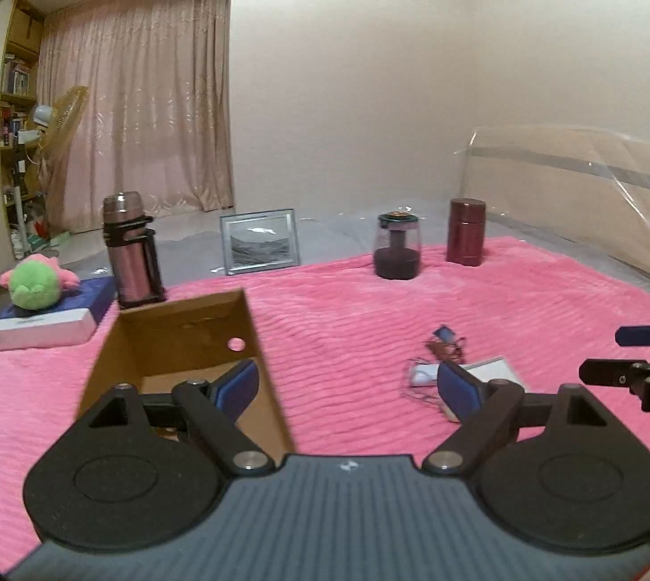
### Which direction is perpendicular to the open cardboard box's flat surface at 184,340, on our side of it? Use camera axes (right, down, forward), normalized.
x=0.30, y=0.40, z=-0.87

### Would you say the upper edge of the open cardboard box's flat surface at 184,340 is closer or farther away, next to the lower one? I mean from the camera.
closer

